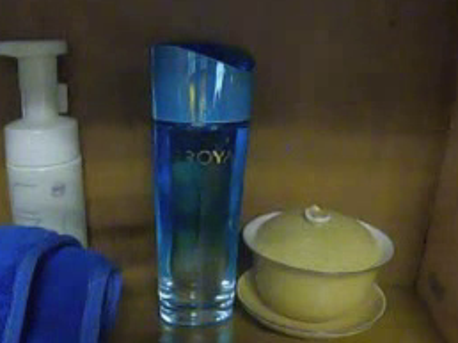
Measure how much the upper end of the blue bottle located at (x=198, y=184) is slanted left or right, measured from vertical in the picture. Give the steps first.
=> Ends: upper (x=204, y=43); lower (x=194, y=326)
Result: 2 degrees right
